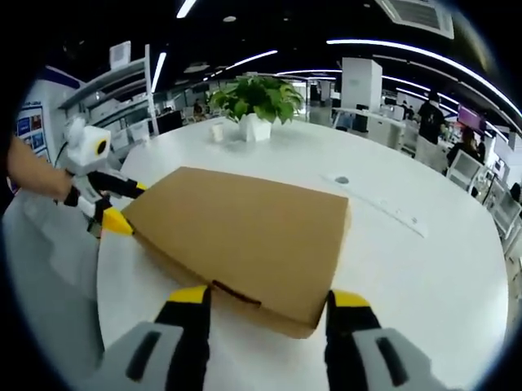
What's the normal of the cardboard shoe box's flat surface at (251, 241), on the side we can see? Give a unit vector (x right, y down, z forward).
(-0.07, -0.83, -0.56)
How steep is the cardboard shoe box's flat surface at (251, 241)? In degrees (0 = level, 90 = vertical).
1°
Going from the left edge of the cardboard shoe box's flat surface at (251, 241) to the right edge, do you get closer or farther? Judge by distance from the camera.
closer
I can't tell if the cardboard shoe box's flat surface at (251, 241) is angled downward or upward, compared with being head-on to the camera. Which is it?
up
